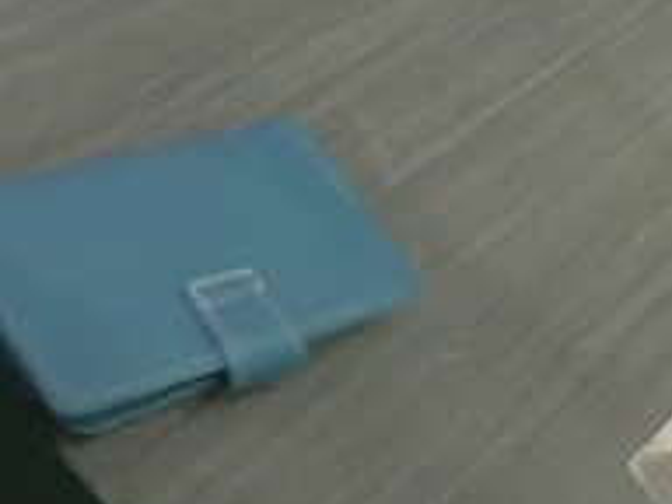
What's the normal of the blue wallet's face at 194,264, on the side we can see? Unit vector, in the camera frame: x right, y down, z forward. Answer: [0.31, -0.53, -0.79]
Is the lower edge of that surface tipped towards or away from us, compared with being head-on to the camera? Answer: Towards us.
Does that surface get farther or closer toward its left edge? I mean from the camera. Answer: Closer.
